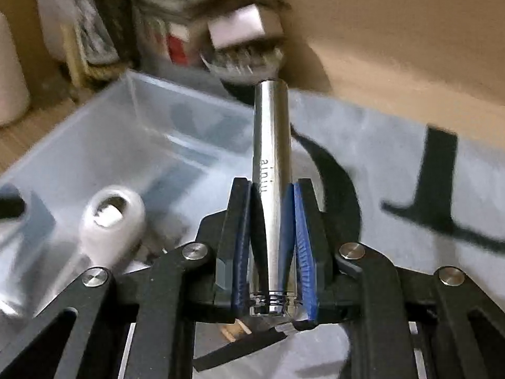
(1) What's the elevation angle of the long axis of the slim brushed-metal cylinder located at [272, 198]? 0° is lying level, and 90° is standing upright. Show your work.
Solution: Ends: upper [271, 79]; lower [273, 315]
Axis, lower to upper (right, down, forward): (0.03, -0.86, 0.52)
Up: (0.00, -0.63, -0.78)
Result: 8°
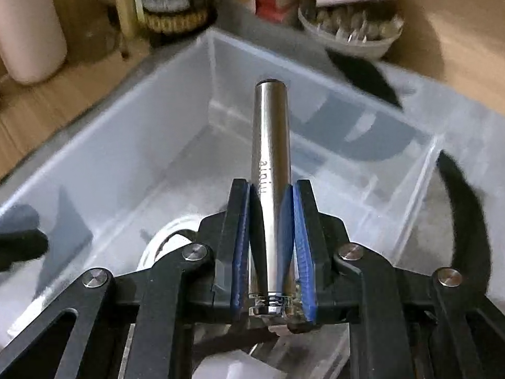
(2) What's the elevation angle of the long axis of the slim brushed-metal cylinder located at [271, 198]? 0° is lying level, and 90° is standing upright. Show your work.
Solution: Ends: upper [268, 79]; lower [274, 315]
Axis, lower to upper (right, down, forward): (0.00, -0.92, 0.38)
Up: (-0.01, -0.49, -0.87)
Result: 7°
